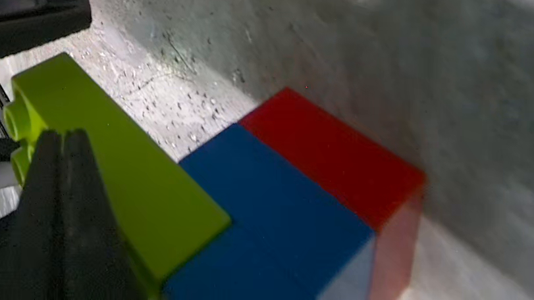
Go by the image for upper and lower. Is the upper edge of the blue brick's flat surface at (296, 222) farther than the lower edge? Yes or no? yes
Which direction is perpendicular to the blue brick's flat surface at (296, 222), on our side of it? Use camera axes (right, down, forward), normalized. [0.27, -0.64, -0.72]
